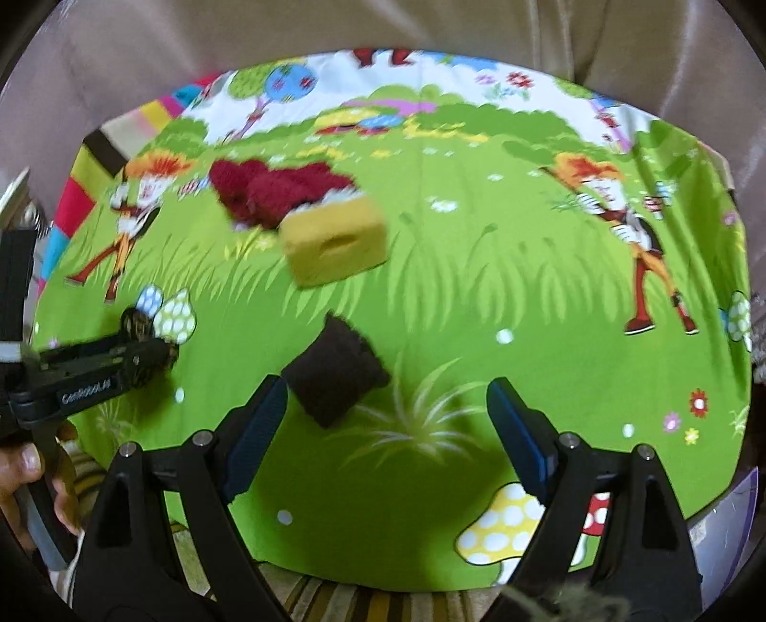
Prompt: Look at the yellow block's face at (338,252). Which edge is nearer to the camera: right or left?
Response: The left edge

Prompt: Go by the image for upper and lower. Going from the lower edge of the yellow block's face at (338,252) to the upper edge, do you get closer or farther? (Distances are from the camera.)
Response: Closer

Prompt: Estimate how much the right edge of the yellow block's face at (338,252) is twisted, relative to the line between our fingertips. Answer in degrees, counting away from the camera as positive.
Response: 20

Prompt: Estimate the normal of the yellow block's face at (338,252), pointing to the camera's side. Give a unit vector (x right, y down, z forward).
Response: x=0.34, y=0.83, z=-0.44

